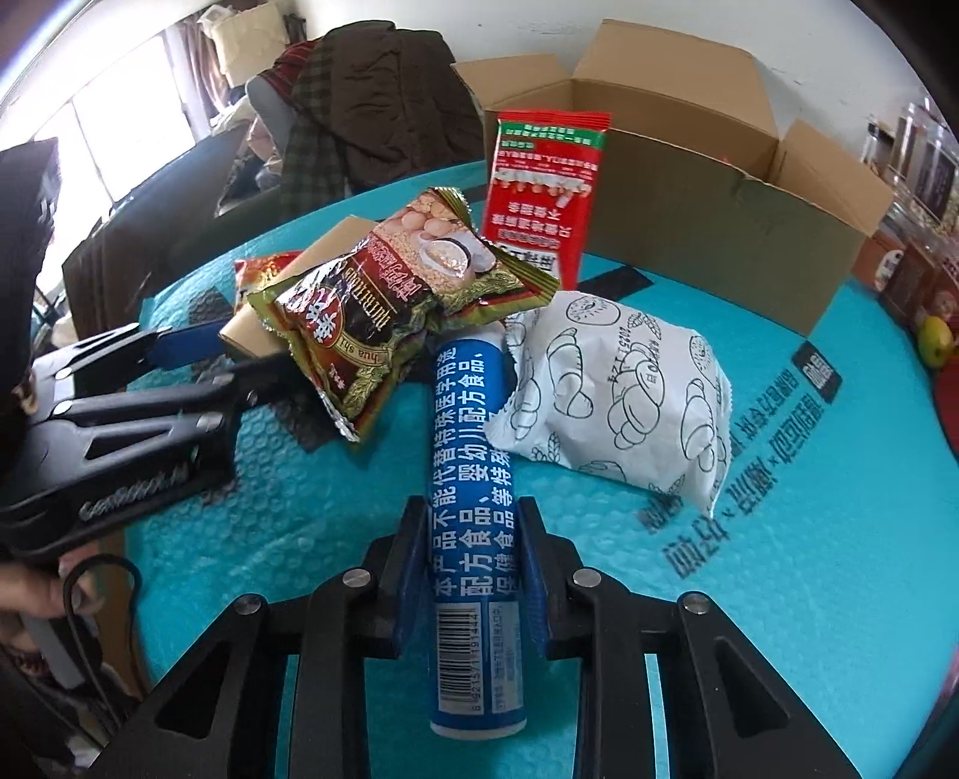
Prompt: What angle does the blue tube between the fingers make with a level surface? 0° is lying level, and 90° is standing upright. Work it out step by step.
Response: Ends: upper column 465, row 338; lower column 480, row 740
Axis, lower to upper (right, down, forward): [-0.05, -0.84, 0.55]
Up: [-0.05, -0.57, -0.82]
Result: 2 deg.

